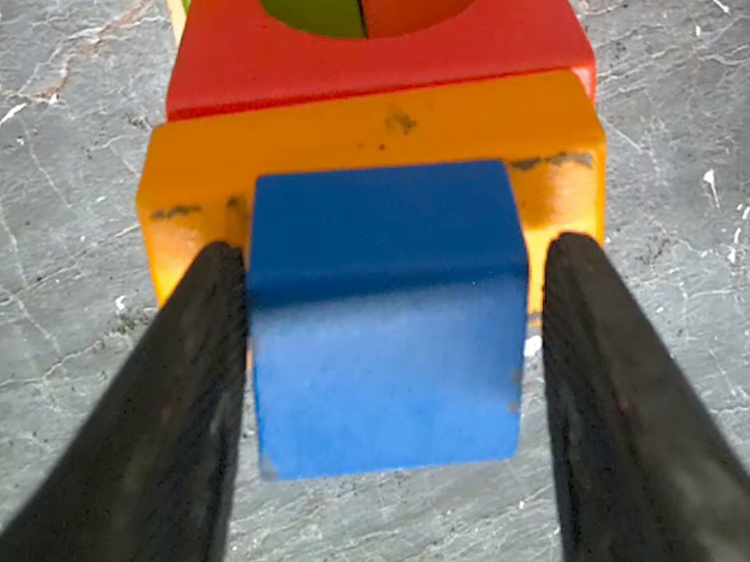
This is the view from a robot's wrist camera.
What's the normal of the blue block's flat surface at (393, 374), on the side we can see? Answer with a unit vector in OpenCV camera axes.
[0.06, 0.73, -0.68]

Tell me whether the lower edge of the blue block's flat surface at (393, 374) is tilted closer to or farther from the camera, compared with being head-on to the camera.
farther

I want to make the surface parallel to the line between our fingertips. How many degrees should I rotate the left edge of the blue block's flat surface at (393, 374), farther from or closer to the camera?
turn it 4 degrees farther from the camera

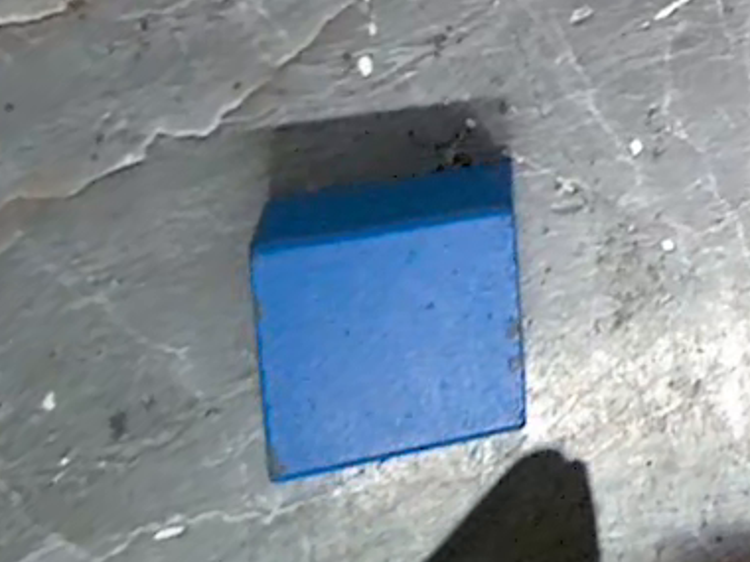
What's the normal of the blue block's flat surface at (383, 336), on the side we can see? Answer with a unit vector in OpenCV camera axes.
[-0.06, 0.40, -0.91]

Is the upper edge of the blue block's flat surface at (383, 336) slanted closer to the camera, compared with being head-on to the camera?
yes

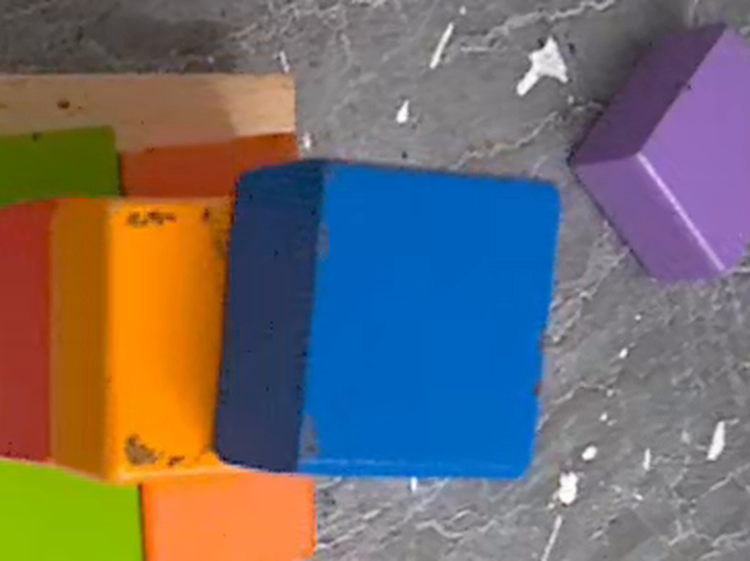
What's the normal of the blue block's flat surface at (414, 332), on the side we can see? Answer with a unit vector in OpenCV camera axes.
[0.62, -0.02, -0.79]

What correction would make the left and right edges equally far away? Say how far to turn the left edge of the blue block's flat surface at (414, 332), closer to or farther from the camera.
turn it 39 degrees farther from the camera

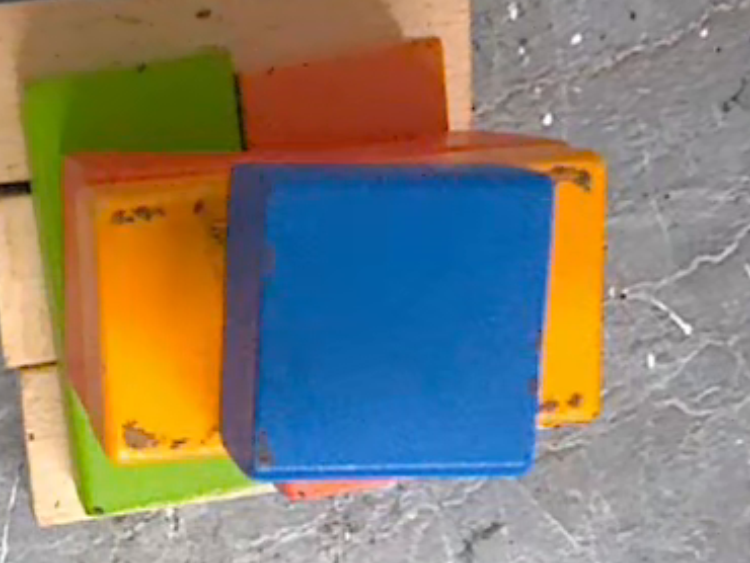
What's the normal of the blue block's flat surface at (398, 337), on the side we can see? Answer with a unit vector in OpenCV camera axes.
[0.30, 0.16, -0.94]

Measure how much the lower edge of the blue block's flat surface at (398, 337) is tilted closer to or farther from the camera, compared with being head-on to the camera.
12 degrees farther

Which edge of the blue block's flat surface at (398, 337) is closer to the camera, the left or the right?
left

